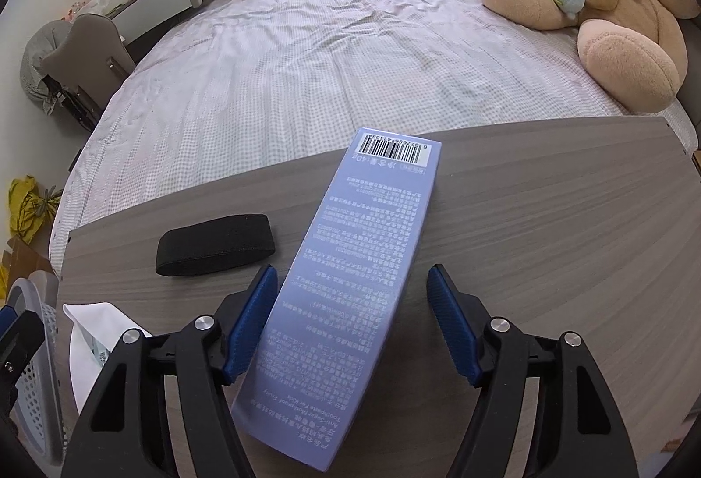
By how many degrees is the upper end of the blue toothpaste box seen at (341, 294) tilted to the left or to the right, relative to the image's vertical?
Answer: 20 degrees right
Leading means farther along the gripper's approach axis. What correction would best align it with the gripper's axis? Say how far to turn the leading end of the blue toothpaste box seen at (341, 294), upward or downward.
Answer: turn it 49 degrees down
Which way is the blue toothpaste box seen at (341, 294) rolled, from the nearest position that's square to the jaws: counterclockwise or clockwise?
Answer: CW
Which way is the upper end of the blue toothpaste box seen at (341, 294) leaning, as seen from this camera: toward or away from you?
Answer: away
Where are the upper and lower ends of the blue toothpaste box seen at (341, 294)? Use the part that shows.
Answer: (400, 127) and (277, 455)
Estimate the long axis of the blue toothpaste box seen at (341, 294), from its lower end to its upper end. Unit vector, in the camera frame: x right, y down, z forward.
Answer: [0.33, -0.89, 0.32]
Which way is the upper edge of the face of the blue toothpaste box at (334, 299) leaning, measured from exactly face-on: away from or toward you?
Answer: away
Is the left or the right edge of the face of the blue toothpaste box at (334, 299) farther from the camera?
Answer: left
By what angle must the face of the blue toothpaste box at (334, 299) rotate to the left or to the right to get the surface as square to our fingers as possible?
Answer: turn it 12 degrees right
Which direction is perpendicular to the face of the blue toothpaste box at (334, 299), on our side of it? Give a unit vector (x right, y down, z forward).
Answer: [-0.15, -0.38, -0.91]
